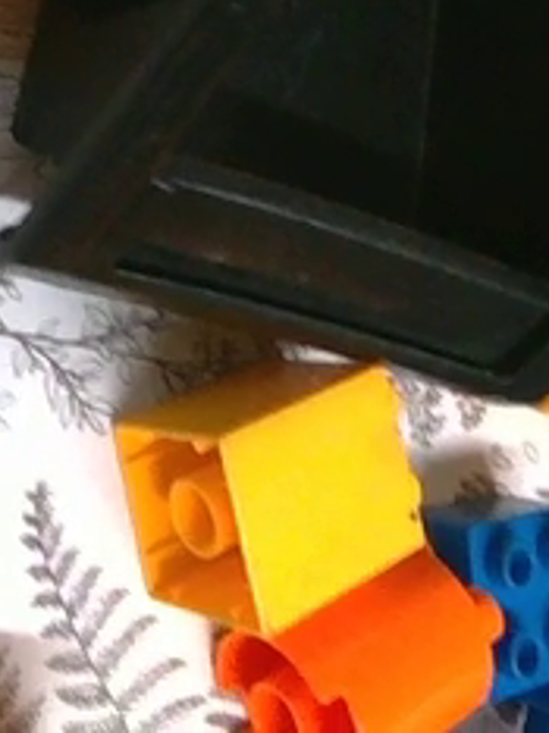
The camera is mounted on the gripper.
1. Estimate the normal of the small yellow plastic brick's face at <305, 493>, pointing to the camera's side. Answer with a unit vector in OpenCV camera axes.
x=0.65, y=0.02, z=-0.76
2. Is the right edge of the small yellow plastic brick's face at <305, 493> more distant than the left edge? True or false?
true
